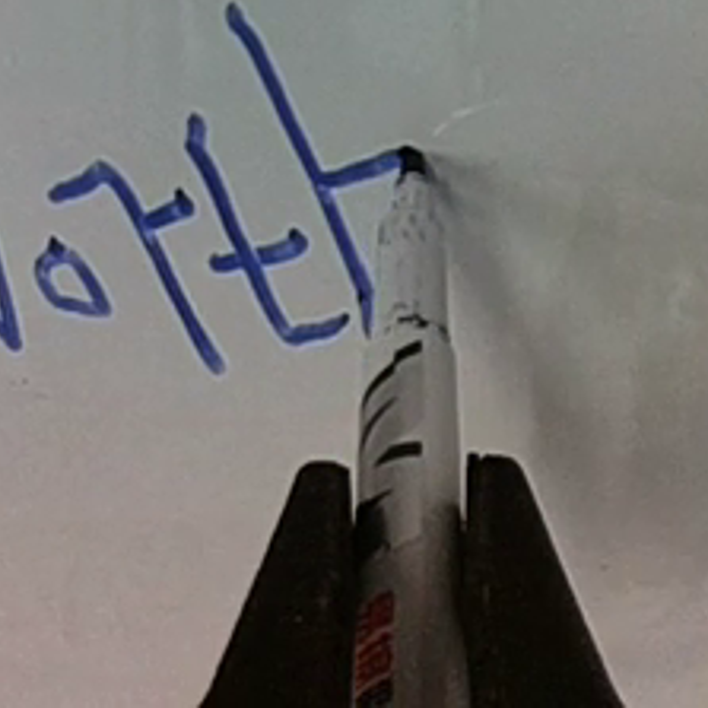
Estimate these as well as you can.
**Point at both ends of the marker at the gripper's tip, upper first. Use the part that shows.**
(412, 147) and (407, 707)

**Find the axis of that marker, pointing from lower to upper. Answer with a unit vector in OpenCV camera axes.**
[0.05, -0.58, 0.81]

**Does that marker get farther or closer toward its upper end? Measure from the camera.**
Farther

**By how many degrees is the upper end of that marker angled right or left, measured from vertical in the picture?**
Right by 1°

